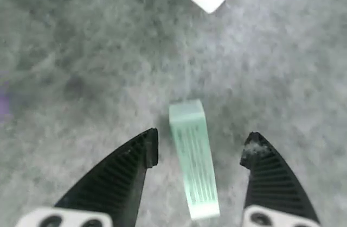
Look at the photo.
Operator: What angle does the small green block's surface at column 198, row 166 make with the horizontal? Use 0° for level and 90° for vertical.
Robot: 6°
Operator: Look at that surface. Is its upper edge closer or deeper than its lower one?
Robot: closer
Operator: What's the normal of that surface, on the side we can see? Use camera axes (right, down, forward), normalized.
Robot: x=0.07, y=0.44, z=-0.89
